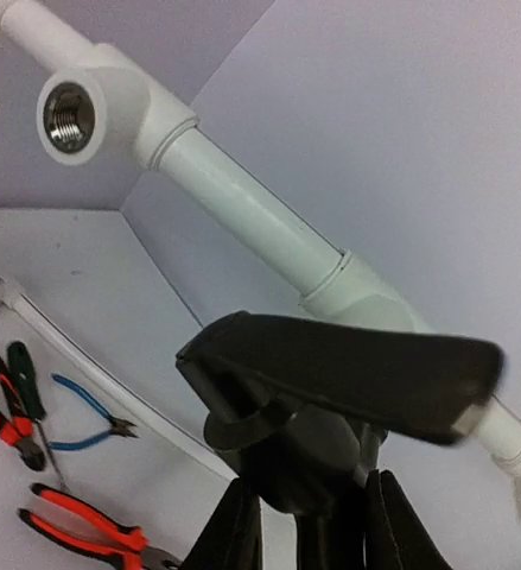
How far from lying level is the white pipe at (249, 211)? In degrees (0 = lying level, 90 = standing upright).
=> 0°
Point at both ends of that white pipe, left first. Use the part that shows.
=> (170, 144) and (326, 278)
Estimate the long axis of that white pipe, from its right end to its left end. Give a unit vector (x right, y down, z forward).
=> x=-0.77, y=-0.64, z=-0.10
